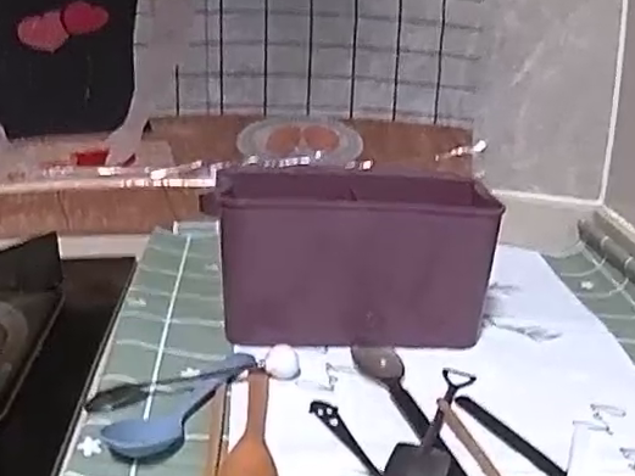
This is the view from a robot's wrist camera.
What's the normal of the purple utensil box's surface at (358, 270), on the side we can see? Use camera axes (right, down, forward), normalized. (0.09, 0.37, -0.92)
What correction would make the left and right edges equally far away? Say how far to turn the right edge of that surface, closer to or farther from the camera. Turn it 9° closer to the camera
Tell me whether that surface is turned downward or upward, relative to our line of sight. Down
